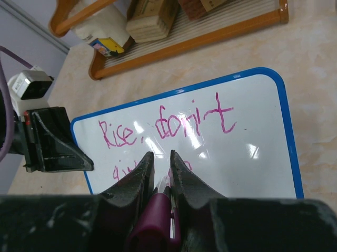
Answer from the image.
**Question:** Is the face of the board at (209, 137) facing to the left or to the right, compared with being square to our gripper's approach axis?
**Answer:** Left.

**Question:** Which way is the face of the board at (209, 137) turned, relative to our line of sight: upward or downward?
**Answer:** Down.

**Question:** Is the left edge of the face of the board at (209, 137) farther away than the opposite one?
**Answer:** Yes.

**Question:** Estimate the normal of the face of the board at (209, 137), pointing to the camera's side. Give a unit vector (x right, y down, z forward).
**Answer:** (-0.50, 0.21, -0.84)

